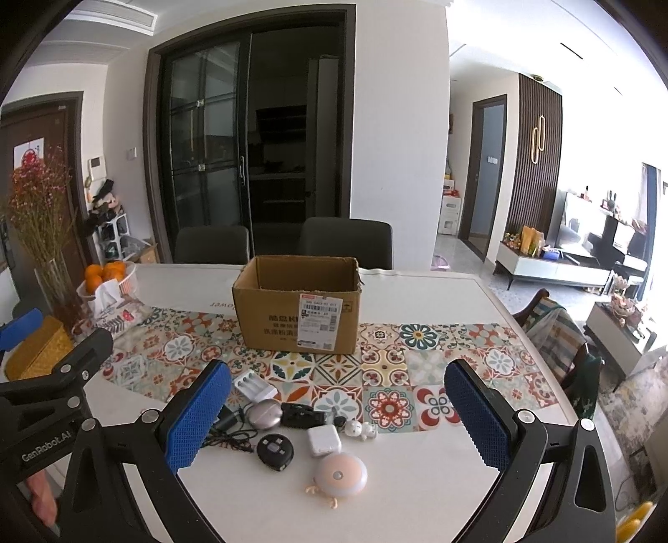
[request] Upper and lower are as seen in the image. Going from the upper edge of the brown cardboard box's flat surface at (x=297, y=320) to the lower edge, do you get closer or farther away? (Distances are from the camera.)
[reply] Farther away
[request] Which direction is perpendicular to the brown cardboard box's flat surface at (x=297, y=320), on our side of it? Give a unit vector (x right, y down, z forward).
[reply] [-0.06, 0.45, -0.89]
